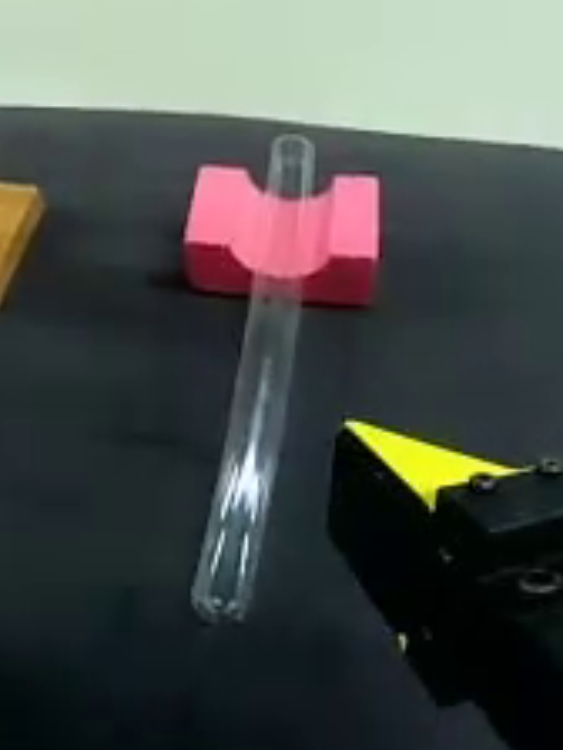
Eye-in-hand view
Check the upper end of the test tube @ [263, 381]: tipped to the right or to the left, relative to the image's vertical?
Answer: To the right
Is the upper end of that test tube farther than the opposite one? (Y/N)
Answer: Y
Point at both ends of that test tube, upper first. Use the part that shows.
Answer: [293, 134] and [216, 622]
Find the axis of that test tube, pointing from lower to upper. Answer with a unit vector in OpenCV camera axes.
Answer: (0.12, -0.95, 0.30)
